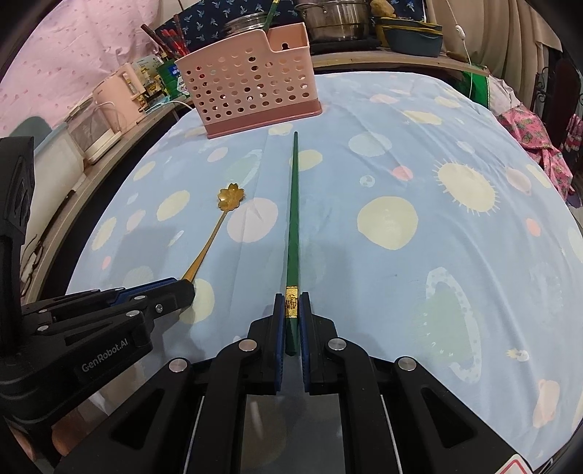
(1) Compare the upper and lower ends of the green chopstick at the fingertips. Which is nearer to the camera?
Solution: Lower.
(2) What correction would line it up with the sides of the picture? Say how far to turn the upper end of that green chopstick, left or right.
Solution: Turn it 1 degree left.
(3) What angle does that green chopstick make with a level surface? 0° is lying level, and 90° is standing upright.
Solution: 2 degrees.
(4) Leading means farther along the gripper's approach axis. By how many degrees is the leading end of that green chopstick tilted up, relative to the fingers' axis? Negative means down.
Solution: 38
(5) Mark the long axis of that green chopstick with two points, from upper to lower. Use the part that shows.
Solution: (295, 131) and (291, 355)
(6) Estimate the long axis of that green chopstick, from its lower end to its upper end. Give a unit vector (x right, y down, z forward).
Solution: x=0.02, y=-0.78, z=0.63
